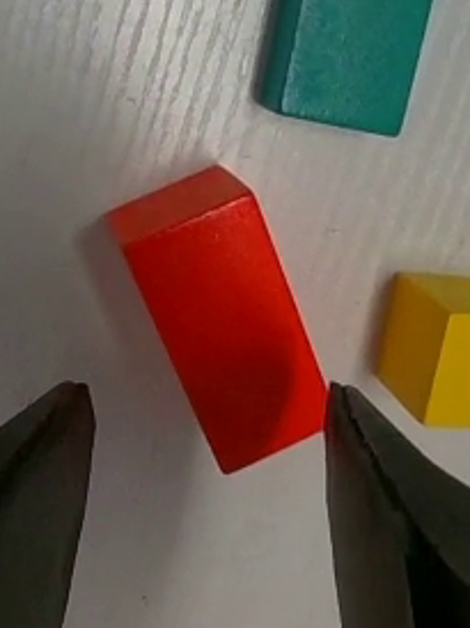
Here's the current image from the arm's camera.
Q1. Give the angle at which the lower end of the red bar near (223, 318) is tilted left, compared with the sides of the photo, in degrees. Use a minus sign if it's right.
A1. -22

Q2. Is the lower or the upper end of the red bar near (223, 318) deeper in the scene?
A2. lower

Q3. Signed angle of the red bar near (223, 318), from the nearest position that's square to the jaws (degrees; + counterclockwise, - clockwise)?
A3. 22

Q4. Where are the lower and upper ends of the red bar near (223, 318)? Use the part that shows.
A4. (277, 453) and (170, 183)

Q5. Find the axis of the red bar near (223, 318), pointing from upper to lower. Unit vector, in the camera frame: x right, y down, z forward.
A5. (0.34, 0.86, 0.39)

